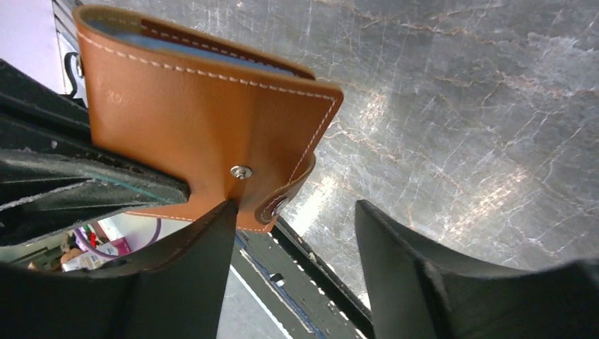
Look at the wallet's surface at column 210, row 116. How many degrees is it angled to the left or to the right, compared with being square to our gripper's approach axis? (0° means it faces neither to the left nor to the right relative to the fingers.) right by 2°
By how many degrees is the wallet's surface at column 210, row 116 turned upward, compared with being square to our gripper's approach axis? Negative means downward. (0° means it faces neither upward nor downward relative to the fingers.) -2
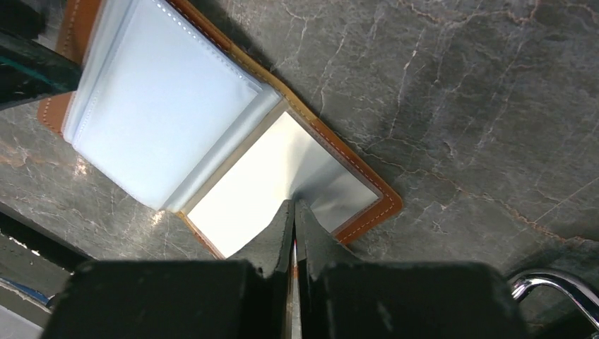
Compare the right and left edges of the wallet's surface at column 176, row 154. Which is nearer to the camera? right
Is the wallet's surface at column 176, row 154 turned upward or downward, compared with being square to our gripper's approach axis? up
